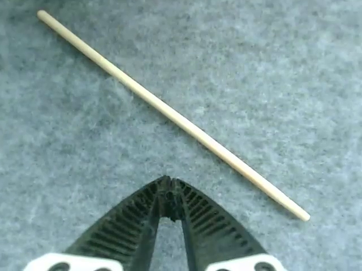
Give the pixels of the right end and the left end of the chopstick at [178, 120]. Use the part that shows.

[309, 219] and [37, 12]

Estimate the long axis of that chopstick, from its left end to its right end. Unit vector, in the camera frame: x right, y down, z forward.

(0.78, 0.60, -0.15)

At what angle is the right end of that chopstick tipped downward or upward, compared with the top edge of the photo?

37° down

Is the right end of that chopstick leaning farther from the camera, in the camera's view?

No

